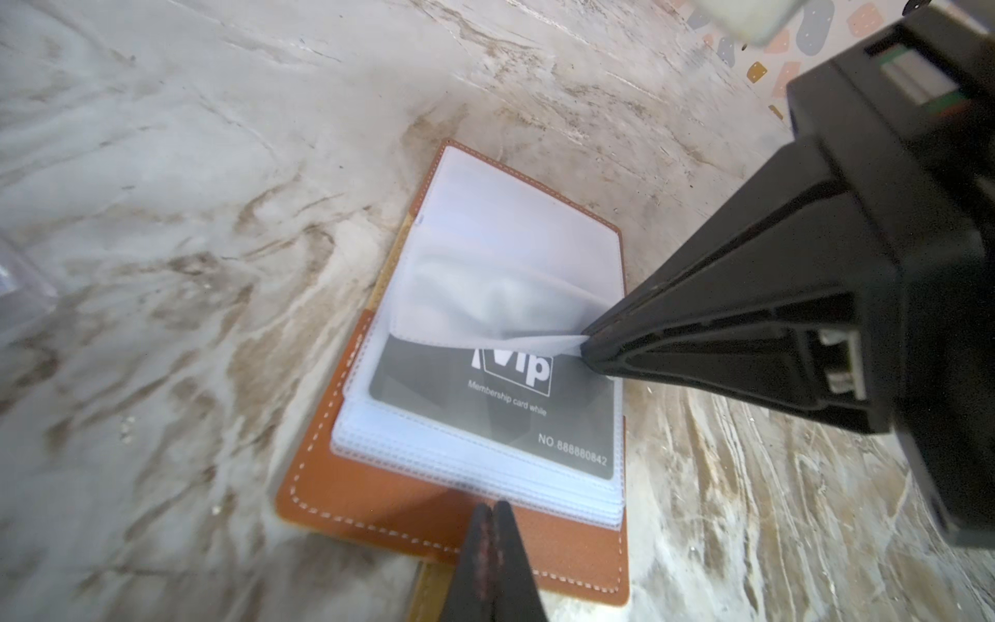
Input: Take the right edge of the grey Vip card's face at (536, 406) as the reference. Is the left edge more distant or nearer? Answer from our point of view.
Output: Nearer
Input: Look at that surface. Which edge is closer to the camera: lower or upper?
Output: Lower
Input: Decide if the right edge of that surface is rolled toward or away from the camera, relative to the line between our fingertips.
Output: Away
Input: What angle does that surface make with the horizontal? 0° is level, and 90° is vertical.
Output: 3°
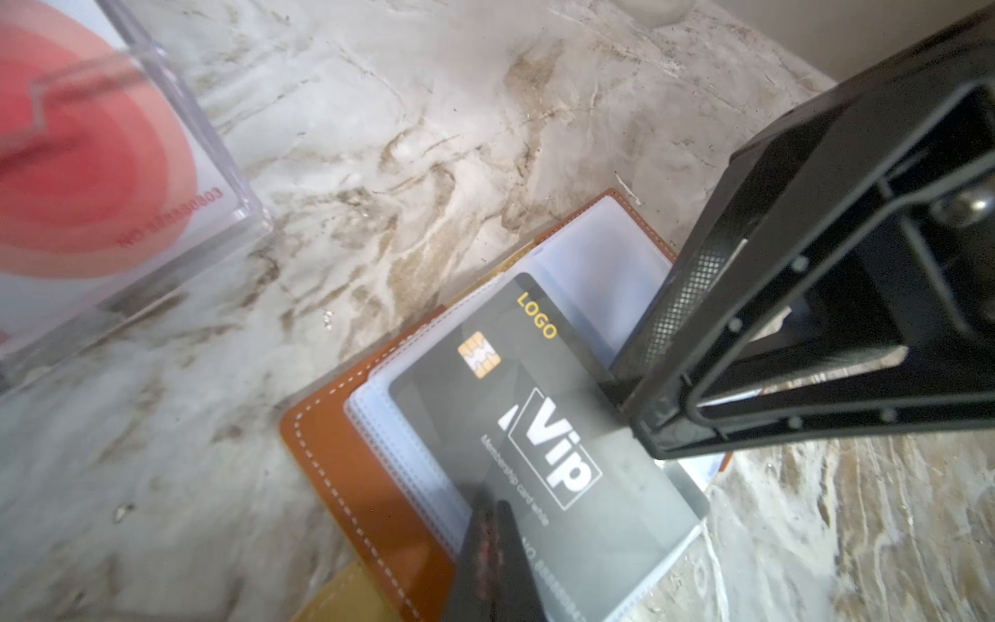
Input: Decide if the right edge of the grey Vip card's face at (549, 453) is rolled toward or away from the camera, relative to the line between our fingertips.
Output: Away
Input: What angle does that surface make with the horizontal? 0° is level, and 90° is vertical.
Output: 9°
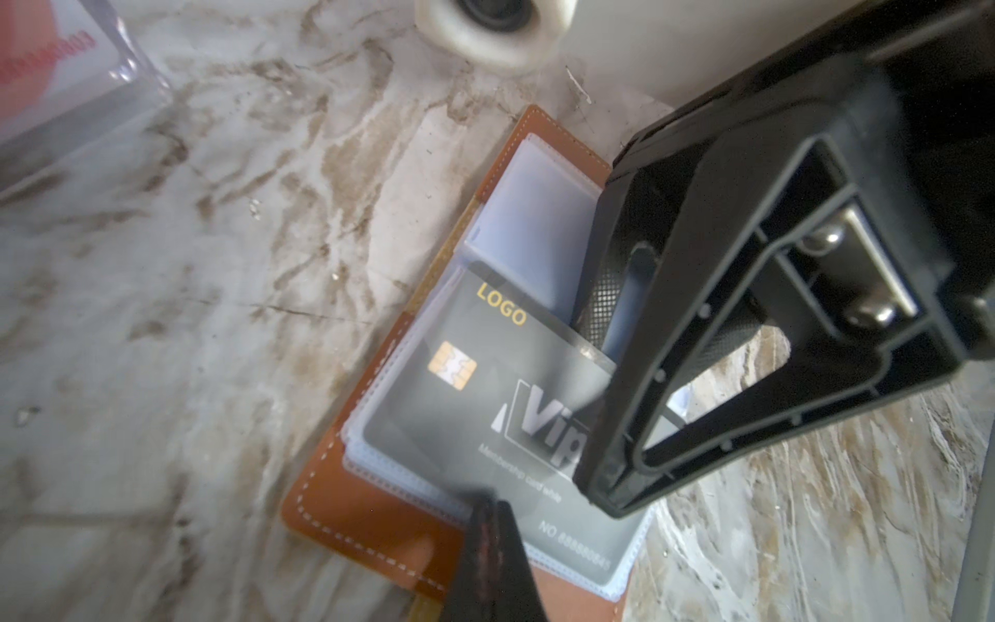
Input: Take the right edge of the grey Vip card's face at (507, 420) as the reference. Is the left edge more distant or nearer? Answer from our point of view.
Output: Nearer
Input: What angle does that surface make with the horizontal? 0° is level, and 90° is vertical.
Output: 14°
